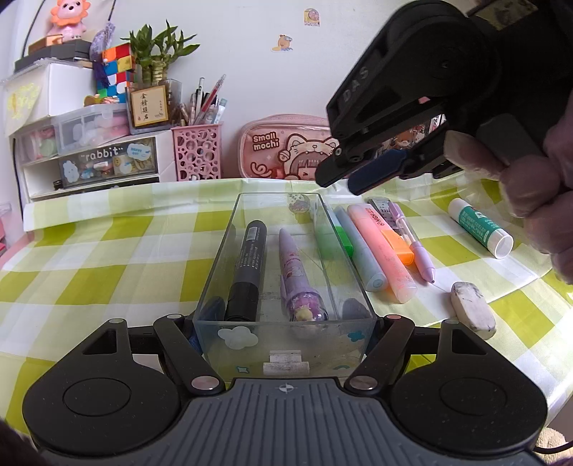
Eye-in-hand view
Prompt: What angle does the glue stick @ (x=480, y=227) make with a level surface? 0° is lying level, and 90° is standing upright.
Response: 1 degree

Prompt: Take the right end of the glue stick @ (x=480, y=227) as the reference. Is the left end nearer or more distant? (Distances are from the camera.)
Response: more distant

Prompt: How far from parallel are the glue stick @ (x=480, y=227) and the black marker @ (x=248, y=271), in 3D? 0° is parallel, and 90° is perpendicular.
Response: 2 degrees

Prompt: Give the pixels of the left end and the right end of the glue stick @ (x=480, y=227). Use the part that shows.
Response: (x=449, y=202) and (x=509, y=254)

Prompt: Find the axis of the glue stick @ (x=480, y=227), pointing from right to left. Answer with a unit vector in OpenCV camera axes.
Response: x=0.01, y=-0.46, z=0.89

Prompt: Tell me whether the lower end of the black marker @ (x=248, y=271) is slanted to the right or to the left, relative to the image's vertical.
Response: to the left

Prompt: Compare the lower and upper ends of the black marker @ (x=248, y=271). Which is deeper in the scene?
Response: the upper end

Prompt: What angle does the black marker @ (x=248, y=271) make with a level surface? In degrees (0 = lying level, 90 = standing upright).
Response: 0 degrees

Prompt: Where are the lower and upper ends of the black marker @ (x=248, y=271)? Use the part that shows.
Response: (x=239, y=323) and (x=258, y=220)

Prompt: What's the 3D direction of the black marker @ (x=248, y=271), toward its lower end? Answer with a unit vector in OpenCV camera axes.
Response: x=0.02, y=0.44, z=-0.90

